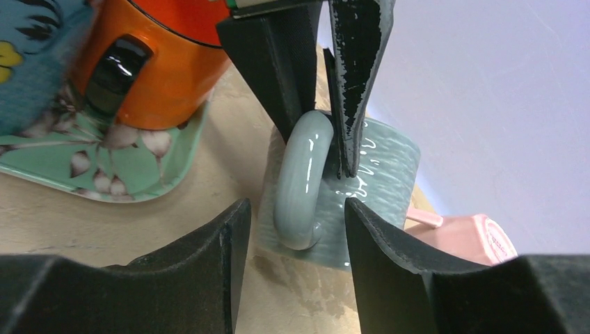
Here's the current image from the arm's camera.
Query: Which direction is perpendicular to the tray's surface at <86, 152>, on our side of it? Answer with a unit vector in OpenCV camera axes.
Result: (0.62, -0.49, -0.61)
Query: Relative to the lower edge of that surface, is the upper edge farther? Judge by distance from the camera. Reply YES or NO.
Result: YES
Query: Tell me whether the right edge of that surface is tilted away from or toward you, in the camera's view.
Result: away
